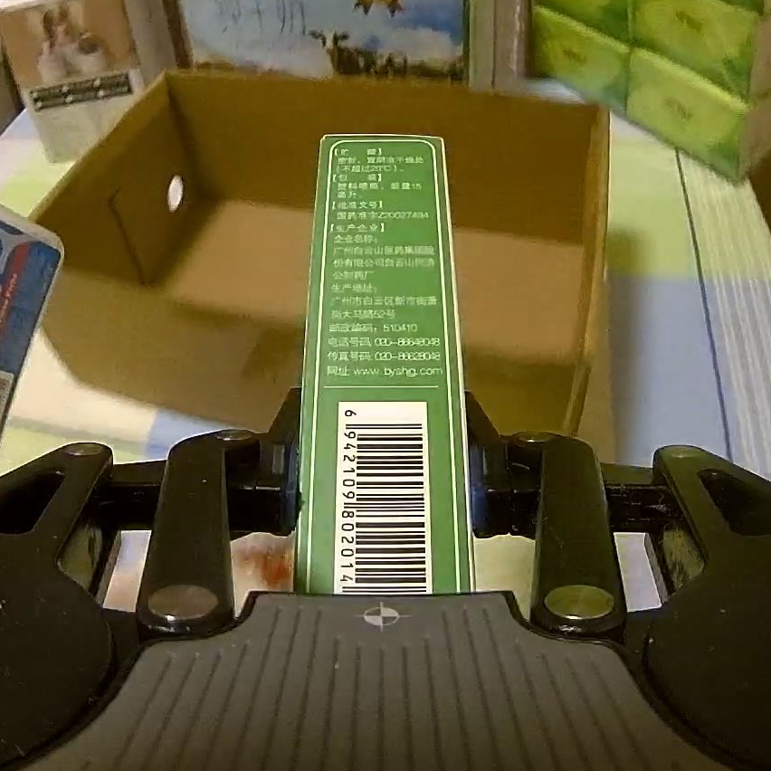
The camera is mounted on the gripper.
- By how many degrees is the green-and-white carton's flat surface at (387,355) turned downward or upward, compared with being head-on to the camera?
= 29 degrees upward
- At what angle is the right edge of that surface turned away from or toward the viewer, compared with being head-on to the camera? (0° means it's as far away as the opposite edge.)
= 2 degrees toward the viewer
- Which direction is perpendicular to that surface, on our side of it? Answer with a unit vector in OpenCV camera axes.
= (-0.03, -0.45, -0.89)
